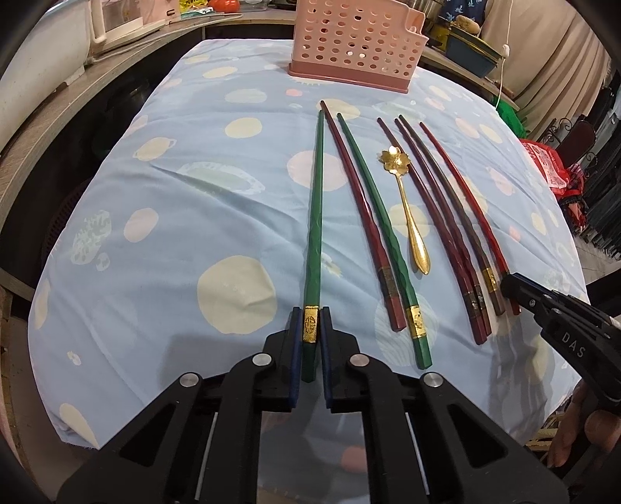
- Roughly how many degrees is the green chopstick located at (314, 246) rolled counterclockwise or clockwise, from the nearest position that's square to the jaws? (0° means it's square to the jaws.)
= clockwise by 4°
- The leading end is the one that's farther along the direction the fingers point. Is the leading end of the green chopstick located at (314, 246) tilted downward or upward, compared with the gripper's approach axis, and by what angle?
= upward by 47°
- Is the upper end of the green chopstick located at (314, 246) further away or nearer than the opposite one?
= further away
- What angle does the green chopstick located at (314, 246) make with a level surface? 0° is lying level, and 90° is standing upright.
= 1°
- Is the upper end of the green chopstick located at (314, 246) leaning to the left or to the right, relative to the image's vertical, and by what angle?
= to the right by 3°
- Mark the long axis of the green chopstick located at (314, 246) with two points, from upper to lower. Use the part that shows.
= (321, 110) and (307, 382)
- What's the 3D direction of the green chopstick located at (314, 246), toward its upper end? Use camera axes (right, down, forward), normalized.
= [0.05, -0.89, 0.46]
